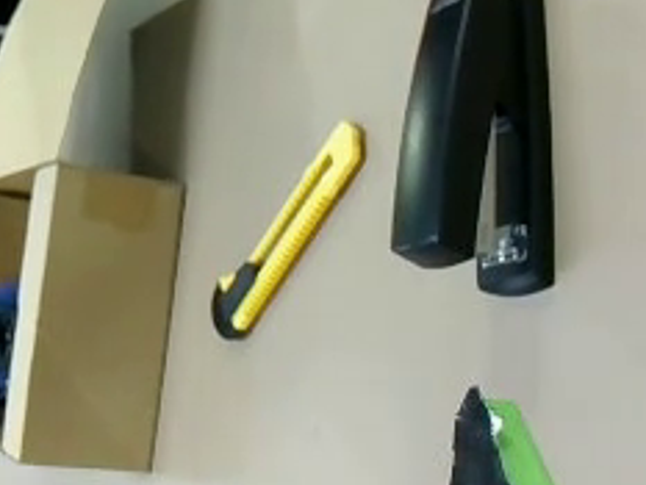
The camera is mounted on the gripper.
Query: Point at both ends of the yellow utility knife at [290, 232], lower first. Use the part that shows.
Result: [217, 333] and [362, 130]
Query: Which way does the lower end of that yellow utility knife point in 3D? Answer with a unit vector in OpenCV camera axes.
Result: [-0.51, 0.68, 0.52]
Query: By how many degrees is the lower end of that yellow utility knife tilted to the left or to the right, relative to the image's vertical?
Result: 36° to the left
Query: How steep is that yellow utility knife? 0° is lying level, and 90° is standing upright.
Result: 1°
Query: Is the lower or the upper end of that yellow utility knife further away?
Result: the lower end
